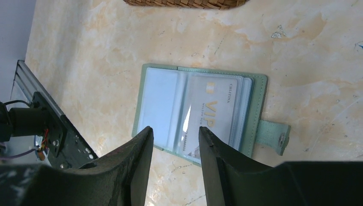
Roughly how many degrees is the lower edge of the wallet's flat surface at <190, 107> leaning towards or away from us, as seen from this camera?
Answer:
towards by 1 degree
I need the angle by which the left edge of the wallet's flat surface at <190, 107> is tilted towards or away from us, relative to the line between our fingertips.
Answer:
away by 35 degrees
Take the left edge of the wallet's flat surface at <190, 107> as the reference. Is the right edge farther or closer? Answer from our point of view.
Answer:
closer
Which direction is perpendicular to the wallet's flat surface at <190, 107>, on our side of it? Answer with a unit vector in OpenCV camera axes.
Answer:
(-0.57, -0.03, -0.82)
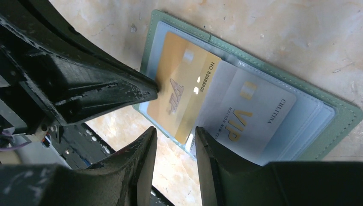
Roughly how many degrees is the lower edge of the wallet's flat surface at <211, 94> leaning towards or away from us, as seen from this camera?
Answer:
away by 11 degrees
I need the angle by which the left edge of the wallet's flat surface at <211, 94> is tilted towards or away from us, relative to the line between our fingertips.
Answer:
away by 36 degrees
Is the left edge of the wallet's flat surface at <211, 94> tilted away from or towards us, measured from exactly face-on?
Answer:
away
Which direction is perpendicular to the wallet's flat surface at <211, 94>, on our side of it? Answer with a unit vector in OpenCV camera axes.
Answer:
(-0.58, 0.21, -0.79)
